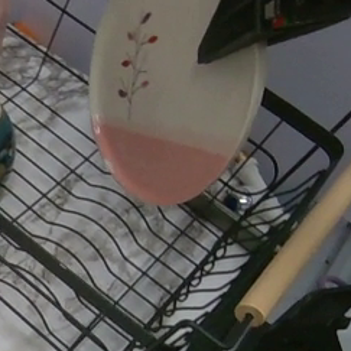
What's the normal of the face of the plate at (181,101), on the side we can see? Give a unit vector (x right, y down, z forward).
x=-0.64, y=0.16, z=-0.75

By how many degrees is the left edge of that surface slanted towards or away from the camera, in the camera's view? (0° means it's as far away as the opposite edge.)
40 deg away.

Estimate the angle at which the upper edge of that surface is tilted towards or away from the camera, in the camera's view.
7 deg towards.

